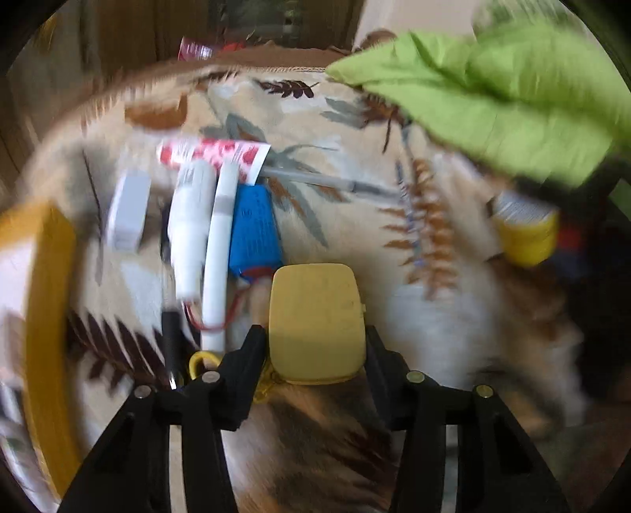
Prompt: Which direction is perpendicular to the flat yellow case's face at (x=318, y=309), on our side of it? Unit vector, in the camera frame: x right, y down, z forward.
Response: [0.18, -0.59, -0.79]

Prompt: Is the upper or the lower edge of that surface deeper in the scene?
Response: upper

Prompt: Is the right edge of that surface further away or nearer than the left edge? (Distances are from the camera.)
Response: further away

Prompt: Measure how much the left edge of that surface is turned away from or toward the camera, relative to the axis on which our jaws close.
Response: 9 degrees toward

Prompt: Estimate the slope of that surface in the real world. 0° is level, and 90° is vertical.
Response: 8 degrees

